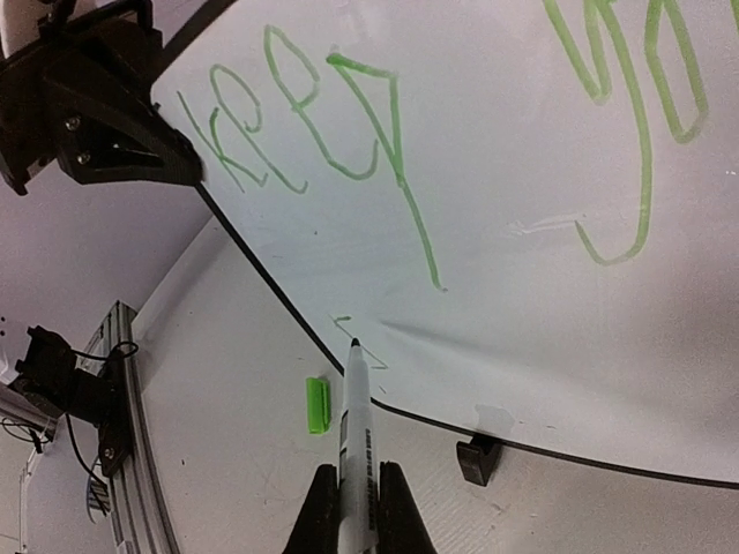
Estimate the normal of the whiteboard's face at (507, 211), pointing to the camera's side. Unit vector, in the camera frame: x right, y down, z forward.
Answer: (-0.50, 0.70, -0.51)
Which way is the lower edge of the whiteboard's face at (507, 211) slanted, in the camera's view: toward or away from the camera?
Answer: away
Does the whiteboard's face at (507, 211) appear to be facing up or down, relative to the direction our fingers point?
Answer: down
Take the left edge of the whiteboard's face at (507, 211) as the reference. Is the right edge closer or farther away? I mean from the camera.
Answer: closer
